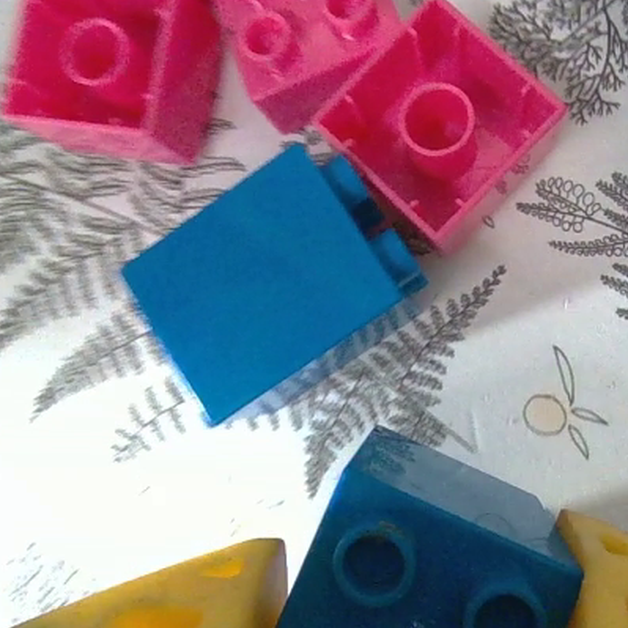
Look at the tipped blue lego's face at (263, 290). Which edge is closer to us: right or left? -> Right
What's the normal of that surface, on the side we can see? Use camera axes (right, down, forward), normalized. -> [-0.27, -0.08, -0.96]
